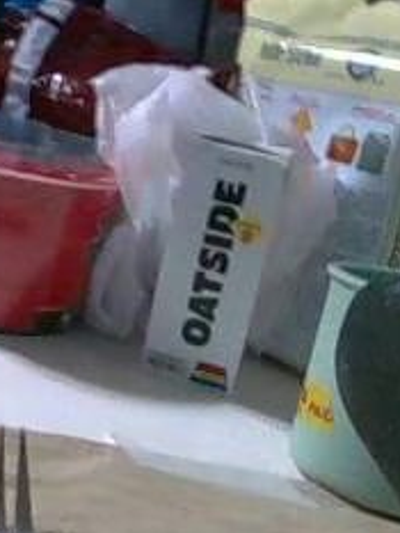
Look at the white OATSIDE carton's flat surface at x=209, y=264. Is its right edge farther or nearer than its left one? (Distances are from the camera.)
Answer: nearer
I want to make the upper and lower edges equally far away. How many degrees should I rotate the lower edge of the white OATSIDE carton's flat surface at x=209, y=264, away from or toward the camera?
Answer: turn it toward the camera by 16°
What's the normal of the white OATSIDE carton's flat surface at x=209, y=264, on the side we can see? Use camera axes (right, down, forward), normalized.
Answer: [-0.21, 0.27, -0.94]
